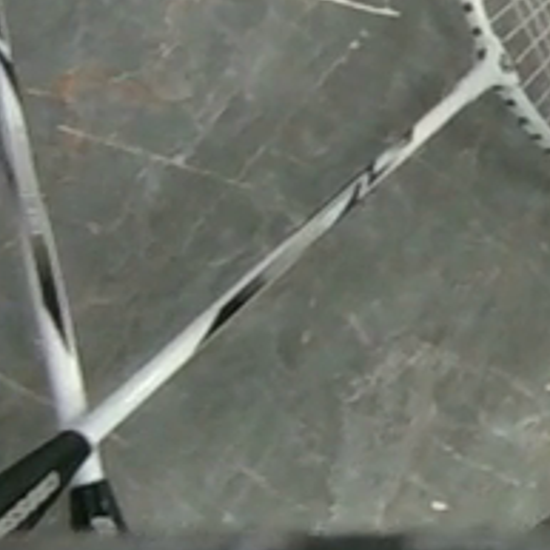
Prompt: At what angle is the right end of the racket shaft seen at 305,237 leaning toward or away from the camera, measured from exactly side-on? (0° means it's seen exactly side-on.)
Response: 41° away from the camera

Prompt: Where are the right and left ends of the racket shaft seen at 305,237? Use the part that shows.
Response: 497,64 and 87,434

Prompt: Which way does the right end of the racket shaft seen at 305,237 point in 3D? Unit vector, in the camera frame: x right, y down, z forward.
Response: [0.57, -0.56, 0.60]

